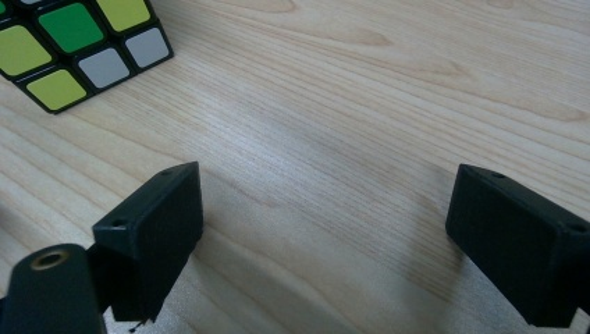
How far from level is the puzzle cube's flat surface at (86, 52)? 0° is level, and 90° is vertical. 89 deg
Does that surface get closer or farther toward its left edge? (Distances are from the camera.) Closer
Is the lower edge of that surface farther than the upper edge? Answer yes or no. Yes
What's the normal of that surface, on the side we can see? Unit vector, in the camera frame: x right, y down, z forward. (0.63, 0.68, -0.38)
